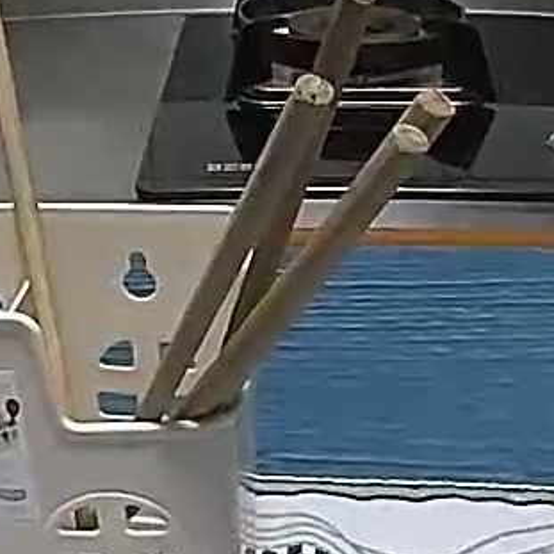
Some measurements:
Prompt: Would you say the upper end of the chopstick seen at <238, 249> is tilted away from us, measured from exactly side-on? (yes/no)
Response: no

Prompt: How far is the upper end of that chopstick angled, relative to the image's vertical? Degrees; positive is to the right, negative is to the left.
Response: 30

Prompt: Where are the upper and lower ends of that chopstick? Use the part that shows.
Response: <332, 81> and <142, 417>

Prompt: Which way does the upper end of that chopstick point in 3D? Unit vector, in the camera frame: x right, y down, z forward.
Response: [0.39, -0.62, -0.69]

